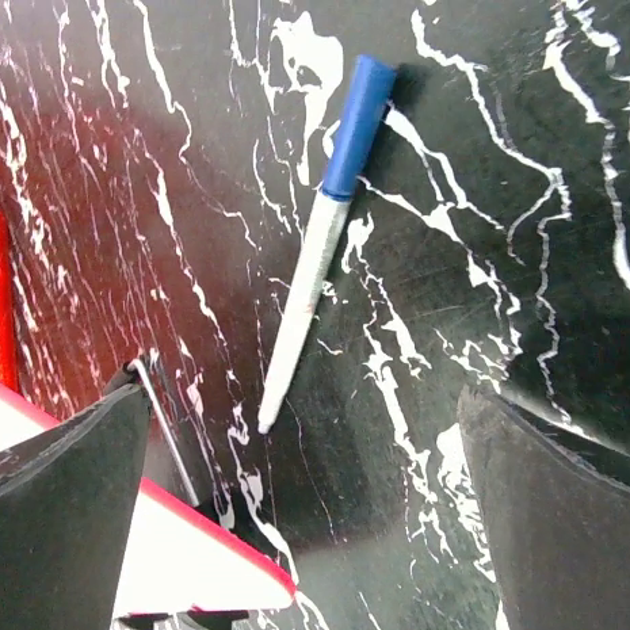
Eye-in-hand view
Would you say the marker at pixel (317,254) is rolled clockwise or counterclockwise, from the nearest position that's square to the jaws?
clockwise
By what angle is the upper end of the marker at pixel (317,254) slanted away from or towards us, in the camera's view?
towards us by 36 deg
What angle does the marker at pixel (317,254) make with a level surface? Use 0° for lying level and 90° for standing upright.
4 deg
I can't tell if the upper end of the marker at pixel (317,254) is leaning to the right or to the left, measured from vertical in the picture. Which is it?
to the right
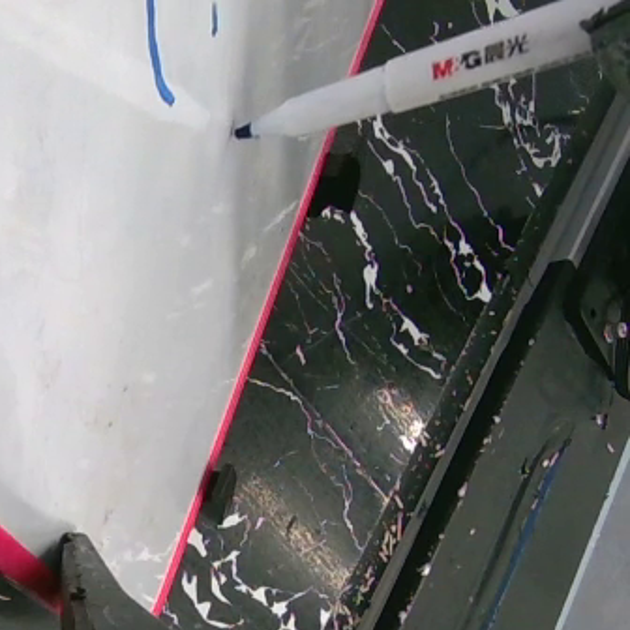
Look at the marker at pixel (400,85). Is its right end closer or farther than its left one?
closer
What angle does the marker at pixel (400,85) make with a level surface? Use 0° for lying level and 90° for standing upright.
79 deg
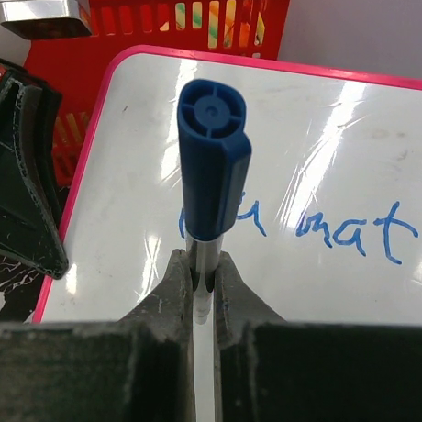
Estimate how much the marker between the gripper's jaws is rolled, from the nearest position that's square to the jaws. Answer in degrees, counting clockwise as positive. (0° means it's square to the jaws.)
3
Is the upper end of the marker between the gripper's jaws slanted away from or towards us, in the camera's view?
towards us
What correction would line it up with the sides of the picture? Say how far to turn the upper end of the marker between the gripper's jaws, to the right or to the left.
turn it to the left by 4 deg
